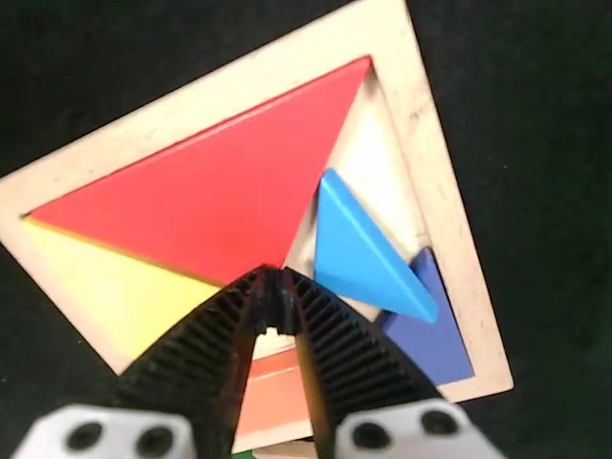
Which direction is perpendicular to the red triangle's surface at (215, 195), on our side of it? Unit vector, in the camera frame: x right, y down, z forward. (-0.01, 0.50, -0.87)
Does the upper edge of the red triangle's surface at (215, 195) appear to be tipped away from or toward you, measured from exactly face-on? Toward
